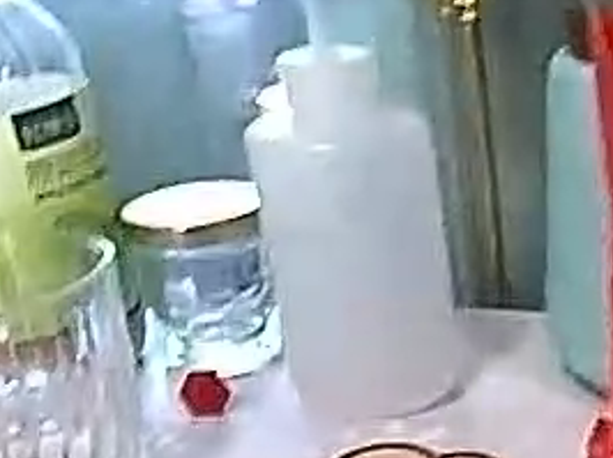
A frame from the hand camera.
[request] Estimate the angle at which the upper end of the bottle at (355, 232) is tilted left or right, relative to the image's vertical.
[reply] left by 10 deg
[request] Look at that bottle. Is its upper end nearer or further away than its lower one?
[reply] nearer
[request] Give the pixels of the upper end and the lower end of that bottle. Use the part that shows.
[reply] (318, 45) and (385, 421)
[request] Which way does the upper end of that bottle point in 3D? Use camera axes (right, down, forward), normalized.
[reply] x=-0.14, y=-0.97, z=-0.20
